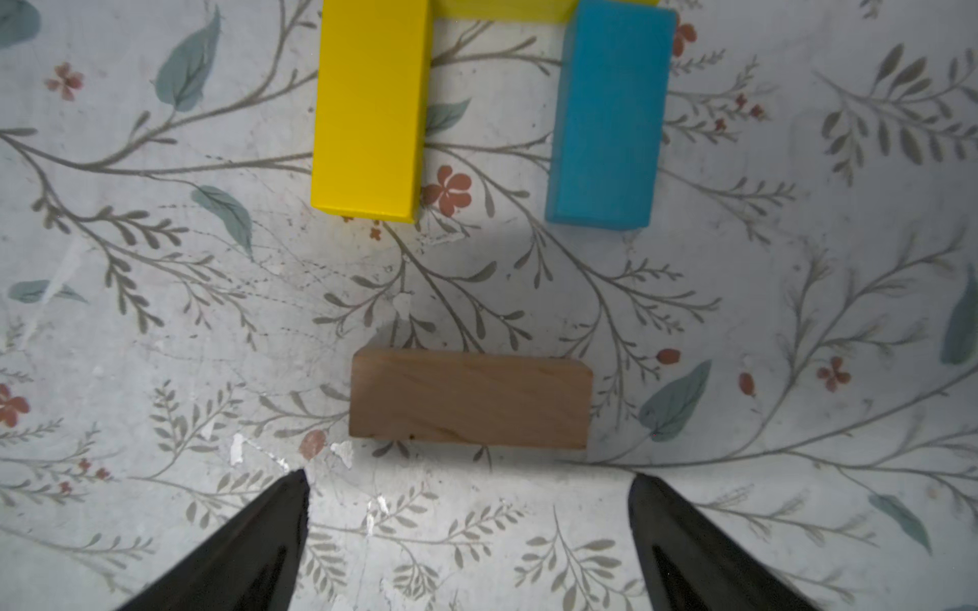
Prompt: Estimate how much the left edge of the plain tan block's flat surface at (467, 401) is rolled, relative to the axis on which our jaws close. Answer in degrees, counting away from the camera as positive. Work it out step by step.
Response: Normal (right, down, forward): [0.09, 0.10, -0.99]
Line between the fingertips: [1.00, 0.01, 0.04]
Result: -3

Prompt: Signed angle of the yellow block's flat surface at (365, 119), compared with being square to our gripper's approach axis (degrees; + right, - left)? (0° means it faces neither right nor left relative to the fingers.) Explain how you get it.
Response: Normal (right, down, forward): [0.07, 0.08, -0.99]
Fingers: [-0.03, -0.46, 0.89]
Result: 2

